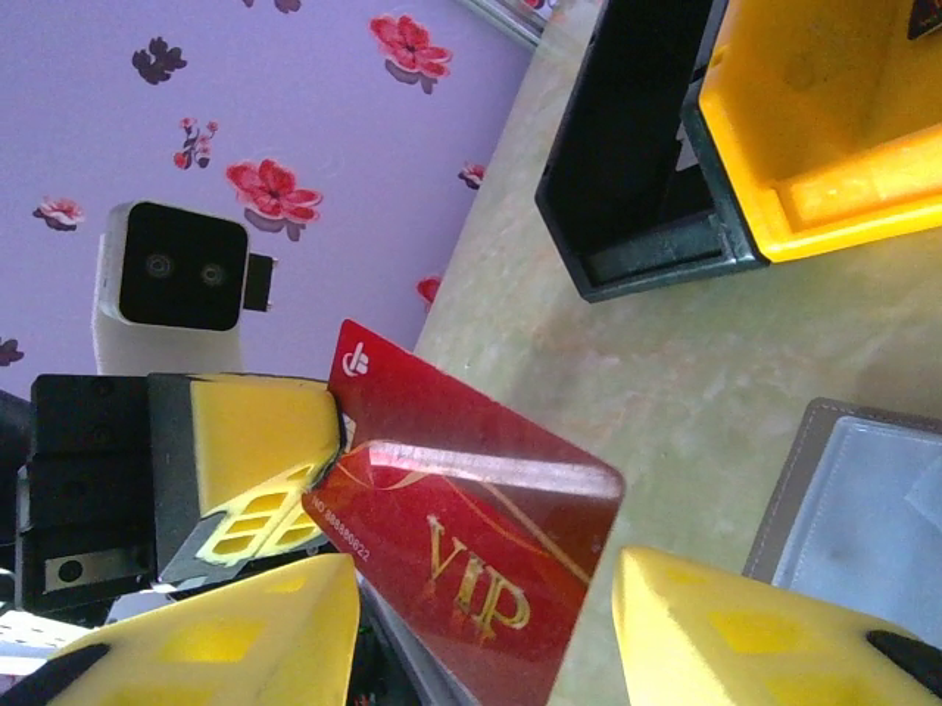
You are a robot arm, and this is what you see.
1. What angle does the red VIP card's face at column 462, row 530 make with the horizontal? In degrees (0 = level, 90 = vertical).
28°
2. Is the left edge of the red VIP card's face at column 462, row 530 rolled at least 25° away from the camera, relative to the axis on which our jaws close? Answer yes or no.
yes
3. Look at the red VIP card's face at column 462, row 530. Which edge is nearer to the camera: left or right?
the right edge
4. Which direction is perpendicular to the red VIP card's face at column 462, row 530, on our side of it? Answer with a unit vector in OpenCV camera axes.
(-0.70, -0.07, -0.71)
